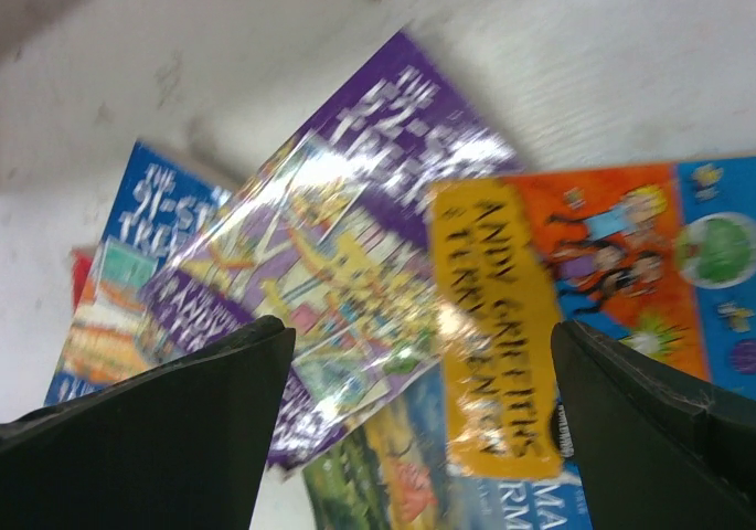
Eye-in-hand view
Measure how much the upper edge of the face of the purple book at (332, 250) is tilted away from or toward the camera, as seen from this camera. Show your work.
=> Normal (right, down, forward): [-0.27, 0.13, -0.95]
Result: 6 deg toward the camera.
